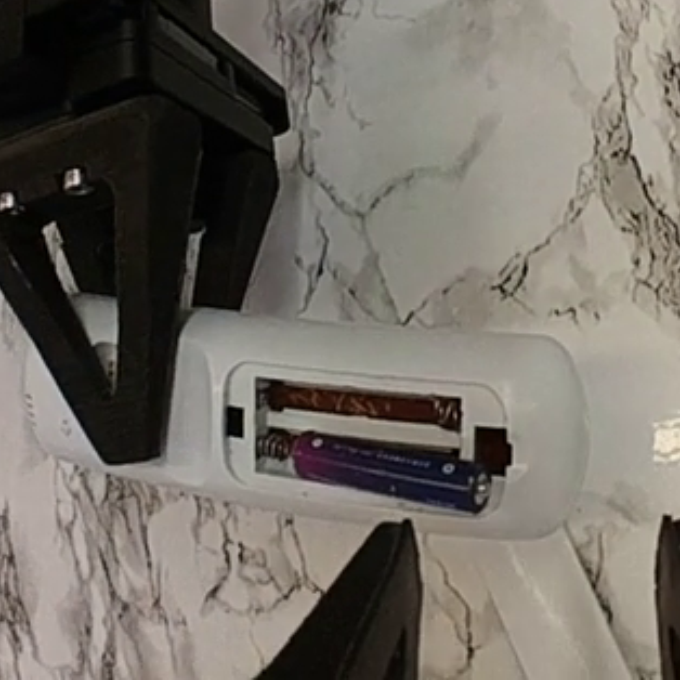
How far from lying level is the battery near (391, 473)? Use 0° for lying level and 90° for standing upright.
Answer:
10°
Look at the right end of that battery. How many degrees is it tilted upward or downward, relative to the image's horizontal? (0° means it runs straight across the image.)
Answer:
downward by 12°
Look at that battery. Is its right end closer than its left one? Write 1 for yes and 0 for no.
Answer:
1
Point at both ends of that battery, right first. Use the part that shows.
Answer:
(490, 492) and (292, 450)
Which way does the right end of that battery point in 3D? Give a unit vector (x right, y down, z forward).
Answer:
x=0.90, y=0.15, z=-0.41
